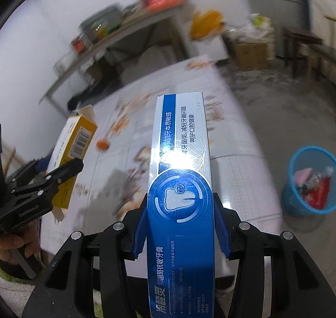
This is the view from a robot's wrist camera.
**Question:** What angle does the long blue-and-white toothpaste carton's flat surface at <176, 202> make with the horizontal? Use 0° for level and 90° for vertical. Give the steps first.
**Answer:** Normal (right, down, forward): (-0.21, -0.41, -0.89)
Up: (-0.41, -0.53, -0.74)
Result: 16 deg.

